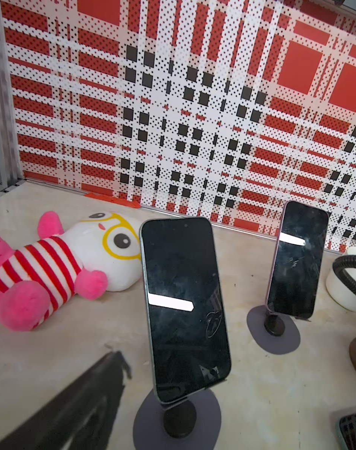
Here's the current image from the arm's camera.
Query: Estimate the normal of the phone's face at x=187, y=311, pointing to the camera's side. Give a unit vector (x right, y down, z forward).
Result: x=0.28, y=-0.22, z=-0.93
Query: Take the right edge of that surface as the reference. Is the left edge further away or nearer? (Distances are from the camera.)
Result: Nearer.
